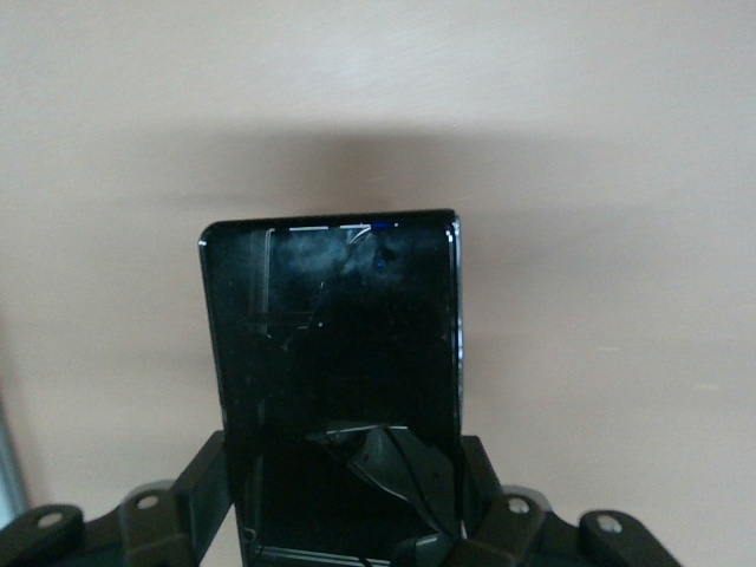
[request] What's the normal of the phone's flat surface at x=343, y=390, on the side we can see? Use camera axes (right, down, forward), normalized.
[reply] x=-0.09, y=0.20, z=-0.97
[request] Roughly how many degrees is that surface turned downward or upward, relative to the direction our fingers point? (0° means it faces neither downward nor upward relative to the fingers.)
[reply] 5 degrees downward.
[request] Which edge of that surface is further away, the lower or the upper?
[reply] The lower edge.
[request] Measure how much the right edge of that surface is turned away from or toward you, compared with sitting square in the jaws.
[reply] 5 degrees toward me.
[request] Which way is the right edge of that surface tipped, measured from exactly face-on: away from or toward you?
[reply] Toward me.
